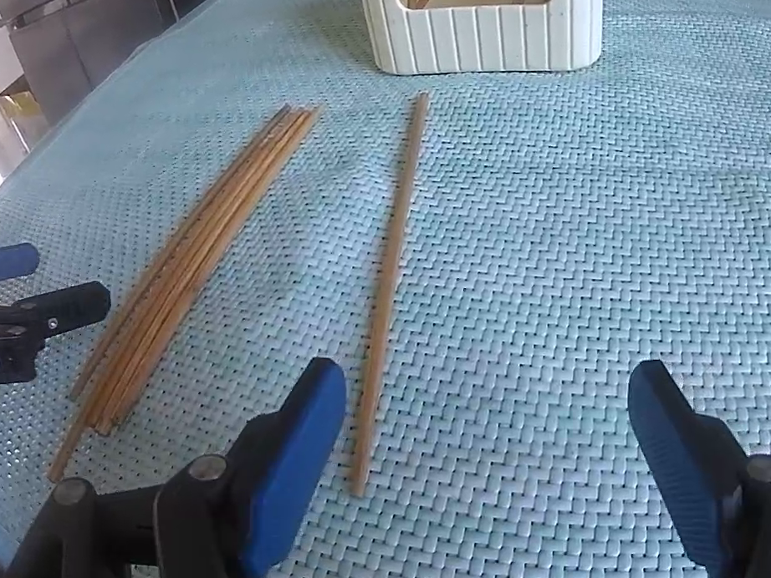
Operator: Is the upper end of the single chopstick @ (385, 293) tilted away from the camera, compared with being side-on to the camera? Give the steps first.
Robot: Ends: upper (424, 91); lower (357, 495)
Axis, lower to upper (right, down, forward): [0.14, -0.79, 0.60]
Result: Yes
